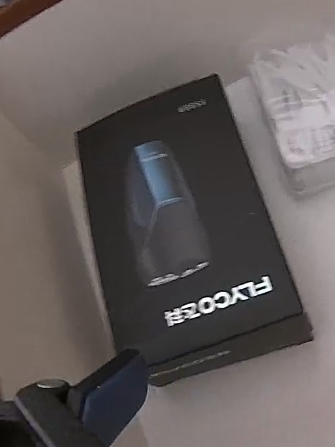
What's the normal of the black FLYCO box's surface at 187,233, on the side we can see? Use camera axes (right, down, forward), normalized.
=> [-0.32, -0.37, -0.87]
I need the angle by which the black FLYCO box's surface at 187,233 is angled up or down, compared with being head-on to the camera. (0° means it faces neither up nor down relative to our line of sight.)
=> 21 deg up
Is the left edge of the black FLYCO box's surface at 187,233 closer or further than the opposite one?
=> further
